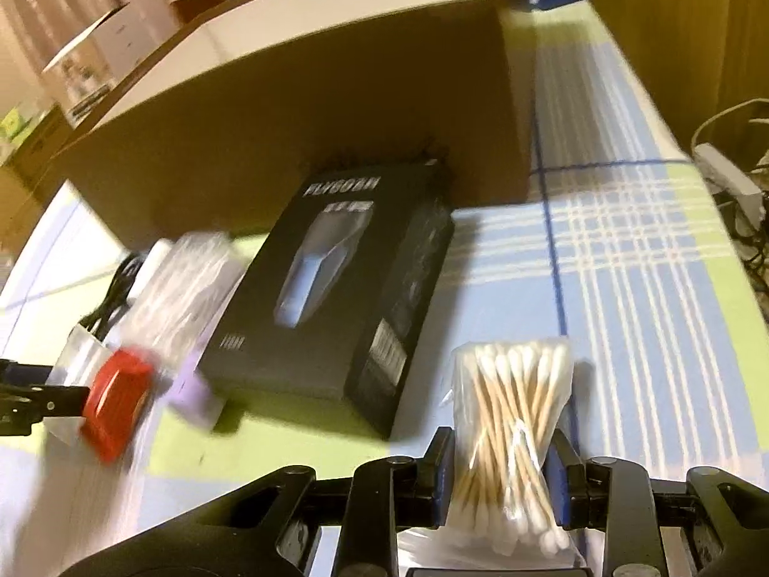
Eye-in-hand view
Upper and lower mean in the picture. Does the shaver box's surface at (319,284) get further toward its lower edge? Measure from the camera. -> no
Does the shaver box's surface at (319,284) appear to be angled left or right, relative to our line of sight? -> left
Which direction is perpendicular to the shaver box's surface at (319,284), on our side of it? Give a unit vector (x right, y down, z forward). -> (-0.33, -0.62, -0.71)
